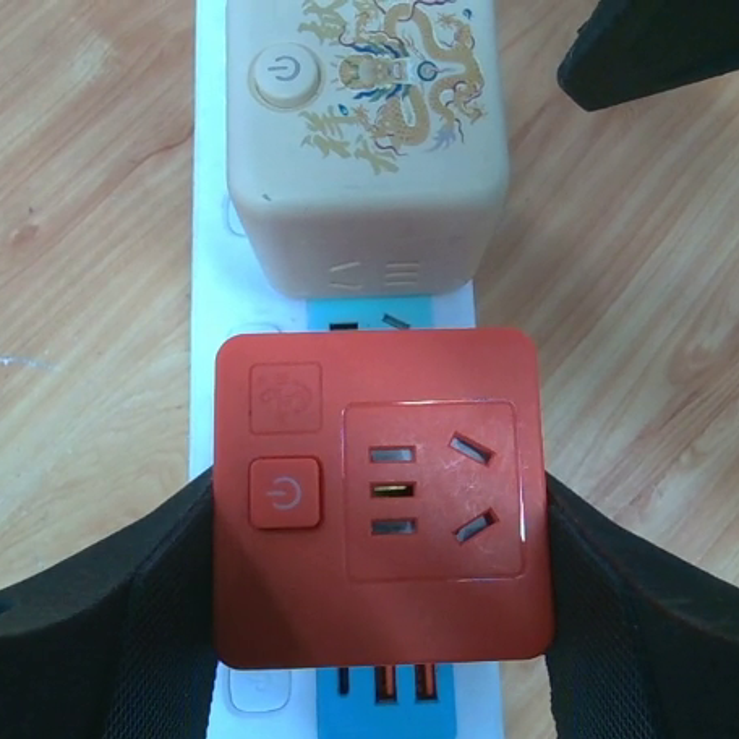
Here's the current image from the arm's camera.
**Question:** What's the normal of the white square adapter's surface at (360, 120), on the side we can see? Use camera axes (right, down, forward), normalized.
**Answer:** [-0.01, -0.19, -0.98]

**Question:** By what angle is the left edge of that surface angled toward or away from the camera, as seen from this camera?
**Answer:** Away by 1 deg

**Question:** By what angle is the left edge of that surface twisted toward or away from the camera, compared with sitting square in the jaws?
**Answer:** Toward by 2 deg

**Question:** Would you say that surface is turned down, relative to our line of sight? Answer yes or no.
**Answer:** No

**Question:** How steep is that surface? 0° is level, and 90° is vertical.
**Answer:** 3 deg

